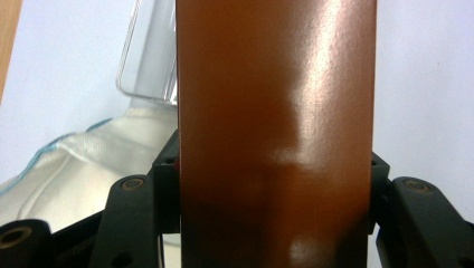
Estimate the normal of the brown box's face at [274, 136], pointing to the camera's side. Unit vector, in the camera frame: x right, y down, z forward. (-0.02, 0.08, -1.00)
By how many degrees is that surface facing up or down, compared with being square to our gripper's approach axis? 13° up.
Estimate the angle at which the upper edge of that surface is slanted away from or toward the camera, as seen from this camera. 5° toward the camera.
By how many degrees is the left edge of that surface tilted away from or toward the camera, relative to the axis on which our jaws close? 1° away from the camera.
